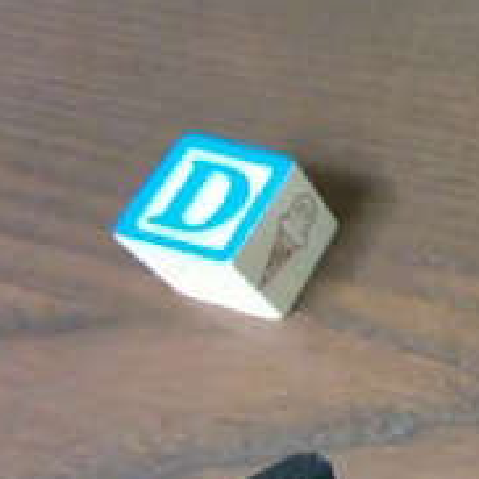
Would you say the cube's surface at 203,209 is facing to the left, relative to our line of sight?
Yes

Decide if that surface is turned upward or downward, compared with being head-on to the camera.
Up

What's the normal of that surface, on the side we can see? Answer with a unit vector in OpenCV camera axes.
[-0.41, -0.46, -0.79]

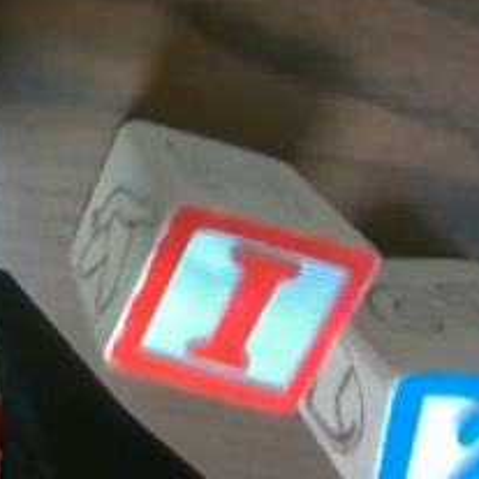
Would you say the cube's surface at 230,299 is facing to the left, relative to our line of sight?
No

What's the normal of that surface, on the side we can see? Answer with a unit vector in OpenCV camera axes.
[0.31, 0.50, -0.81]

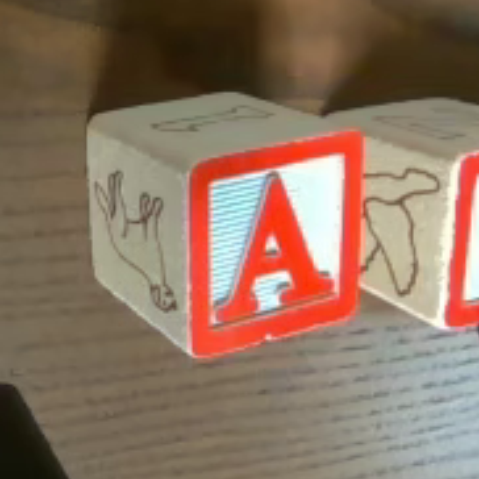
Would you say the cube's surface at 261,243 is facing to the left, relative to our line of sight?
No

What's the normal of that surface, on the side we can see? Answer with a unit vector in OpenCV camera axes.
[0.58, 0.31, -0.75]

